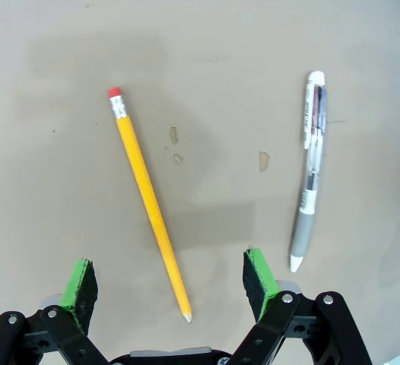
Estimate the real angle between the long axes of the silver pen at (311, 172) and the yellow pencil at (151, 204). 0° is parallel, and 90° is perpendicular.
14°.

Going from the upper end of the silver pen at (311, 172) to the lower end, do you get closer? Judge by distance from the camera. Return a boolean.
False

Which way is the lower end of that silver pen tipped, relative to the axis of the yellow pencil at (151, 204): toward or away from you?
Toward.

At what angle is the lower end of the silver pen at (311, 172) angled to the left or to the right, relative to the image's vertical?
Left by 6°.

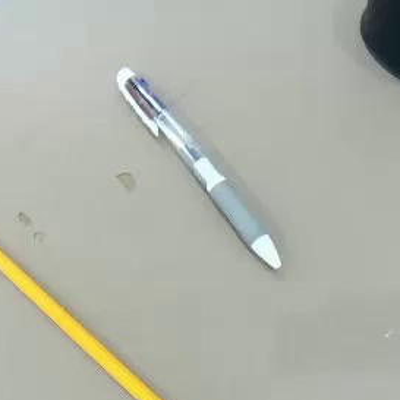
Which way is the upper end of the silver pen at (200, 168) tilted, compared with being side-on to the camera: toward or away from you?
Away.

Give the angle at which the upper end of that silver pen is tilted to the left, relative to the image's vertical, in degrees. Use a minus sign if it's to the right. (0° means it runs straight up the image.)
40

